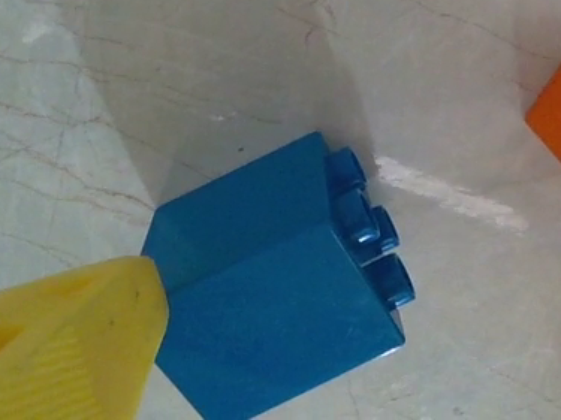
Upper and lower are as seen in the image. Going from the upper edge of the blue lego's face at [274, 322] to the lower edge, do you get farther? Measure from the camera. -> Yes
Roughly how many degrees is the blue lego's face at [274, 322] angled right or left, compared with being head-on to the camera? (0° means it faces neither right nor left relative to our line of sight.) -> Left by 2°
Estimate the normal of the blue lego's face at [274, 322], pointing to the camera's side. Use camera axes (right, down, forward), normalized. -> [-0.03, 0.53, -0.85]
